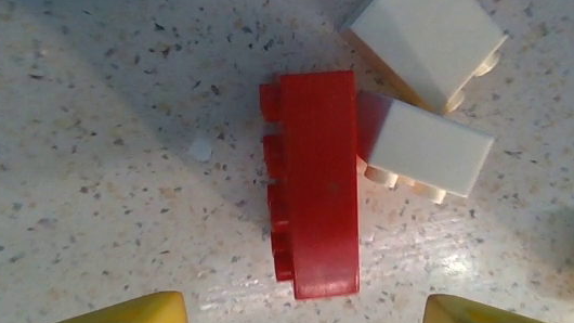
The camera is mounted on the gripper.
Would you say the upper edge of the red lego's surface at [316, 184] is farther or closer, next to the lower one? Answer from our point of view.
closer
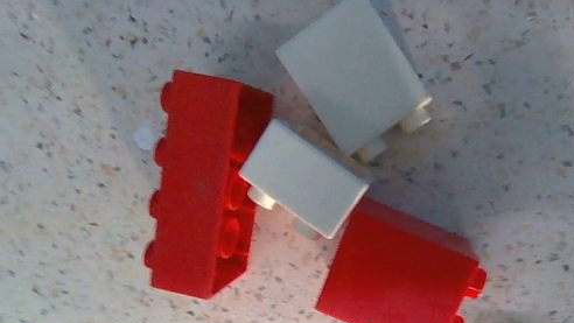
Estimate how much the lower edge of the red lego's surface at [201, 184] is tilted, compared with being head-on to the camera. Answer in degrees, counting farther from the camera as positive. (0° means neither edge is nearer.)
6
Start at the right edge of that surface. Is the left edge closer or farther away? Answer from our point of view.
farther away
